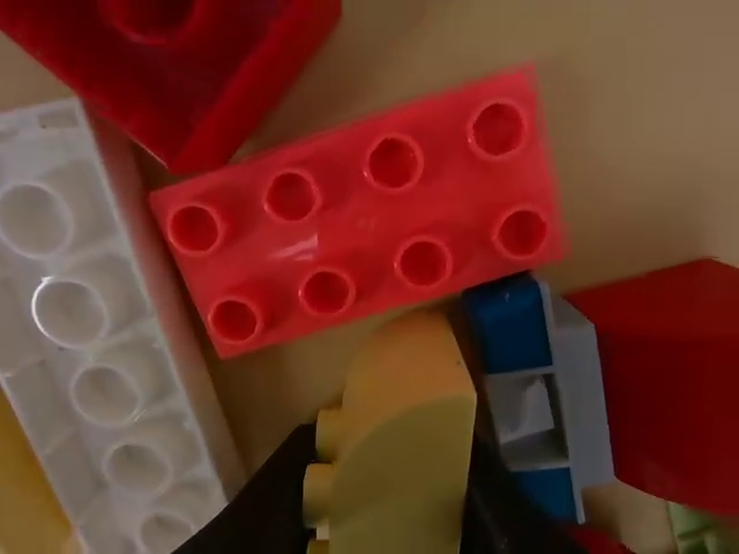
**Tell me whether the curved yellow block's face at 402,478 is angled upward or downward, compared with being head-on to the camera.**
down

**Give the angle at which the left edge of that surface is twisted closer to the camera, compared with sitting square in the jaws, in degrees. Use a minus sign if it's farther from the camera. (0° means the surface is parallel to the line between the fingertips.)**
1

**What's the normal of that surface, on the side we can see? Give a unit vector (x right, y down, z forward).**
[-0.01, 0.25, -0.97]

